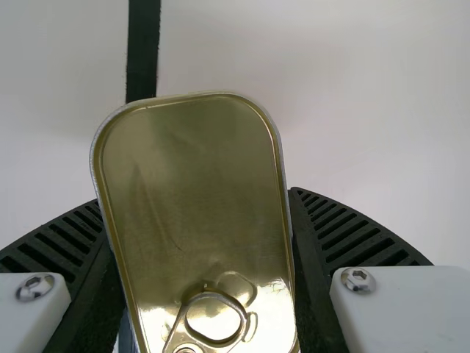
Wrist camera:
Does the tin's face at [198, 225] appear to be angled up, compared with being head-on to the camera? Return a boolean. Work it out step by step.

Normal (right, down, forward): (0.13, 0.09, -0.99)
Result: False

